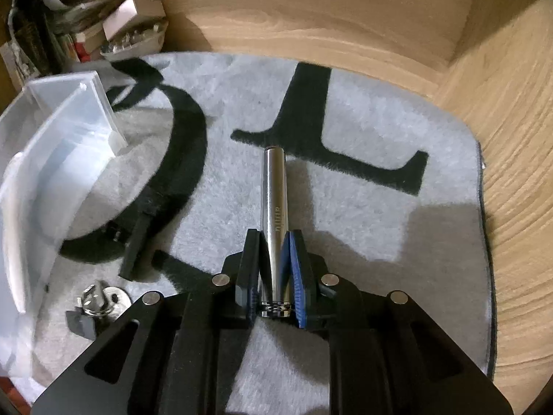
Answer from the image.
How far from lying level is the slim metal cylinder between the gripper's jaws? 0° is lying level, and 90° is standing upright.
5 degrees.

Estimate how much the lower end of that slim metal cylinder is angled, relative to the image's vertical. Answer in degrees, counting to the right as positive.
1

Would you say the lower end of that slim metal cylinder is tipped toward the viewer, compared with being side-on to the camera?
Yes.

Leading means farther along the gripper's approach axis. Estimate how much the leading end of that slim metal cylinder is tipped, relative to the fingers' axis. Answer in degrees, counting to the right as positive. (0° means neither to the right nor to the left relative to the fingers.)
0

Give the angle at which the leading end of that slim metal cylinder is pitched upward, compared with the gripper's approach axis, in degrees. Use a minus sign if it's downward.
37

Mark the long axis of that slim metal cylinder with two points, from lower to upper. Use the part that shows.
(275, 317) and (273, 146)

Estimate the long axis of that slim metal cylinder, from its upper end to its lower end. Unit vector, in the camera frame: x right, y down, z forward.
[0.02, 0.85, -0.53]

